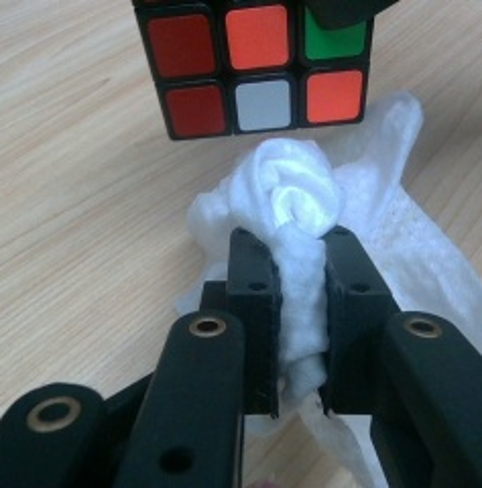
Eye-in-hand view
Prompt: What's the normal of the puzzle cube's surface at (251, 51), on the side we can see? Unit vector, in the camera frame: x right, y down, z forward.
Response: x=0.01, y=0.74, z=-0.67

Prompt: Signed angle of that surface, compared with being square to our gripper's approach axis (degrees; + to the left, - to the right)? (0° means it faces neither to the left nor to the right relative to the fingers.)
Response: -1

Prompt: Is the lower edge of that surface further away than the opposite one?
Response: yes

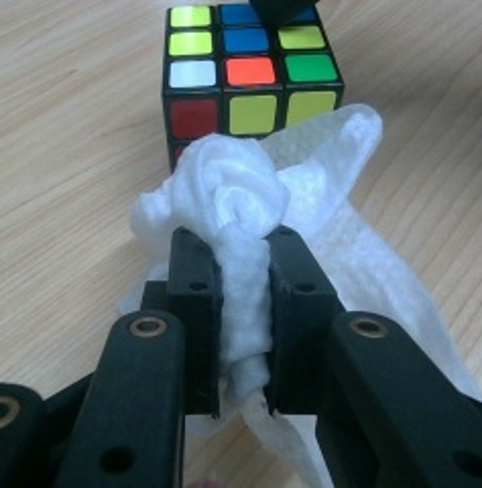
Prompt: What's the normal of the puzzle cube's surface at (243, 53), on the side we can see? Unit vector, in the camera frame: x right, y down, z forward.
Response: x=0.01, y=-0.56, z=-0.83

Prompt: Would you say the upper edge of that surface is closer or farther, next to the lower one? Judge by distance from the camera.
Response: farther

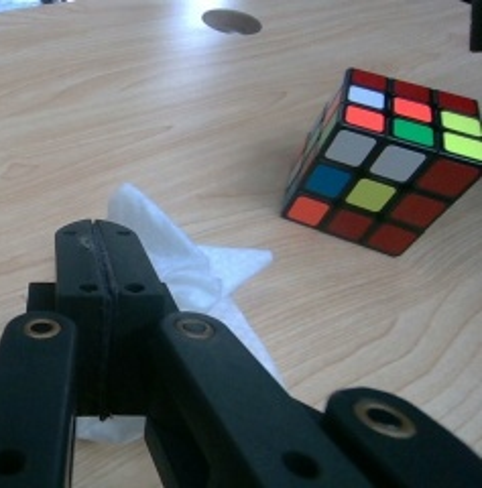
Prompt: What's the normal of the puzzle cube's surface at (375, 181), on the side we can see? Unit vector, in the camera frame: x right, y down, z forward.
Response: x=-0.18, y=0.65, z=-0.73

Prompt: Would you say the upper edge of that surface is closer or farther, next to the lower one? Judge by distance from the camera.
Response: closer

